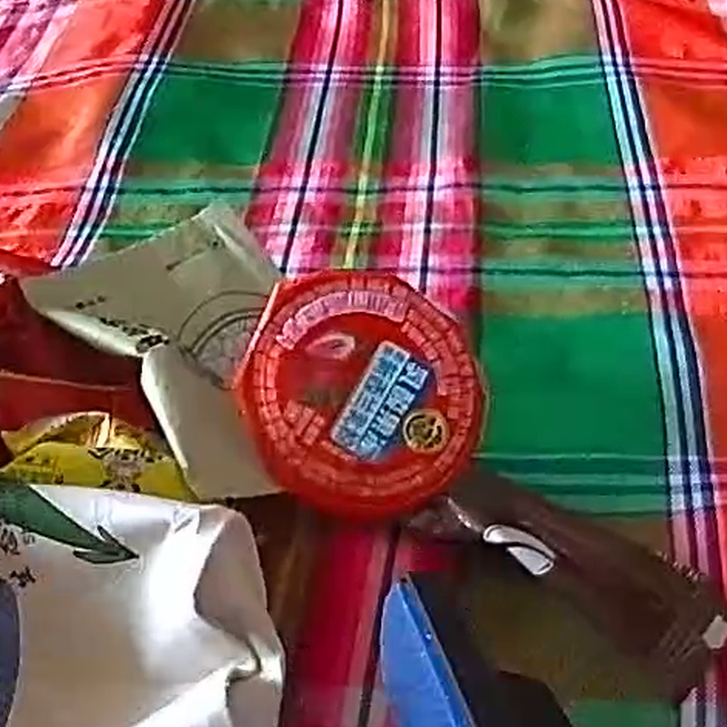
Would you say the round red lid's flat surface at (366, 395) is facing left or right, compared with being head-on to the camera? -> Left.
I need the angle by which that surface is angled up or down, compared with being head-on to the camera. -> Down by 17°.
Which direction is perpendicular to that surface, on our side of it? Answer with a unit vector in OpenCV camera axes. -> [-0.24, 0.25, -0.94]
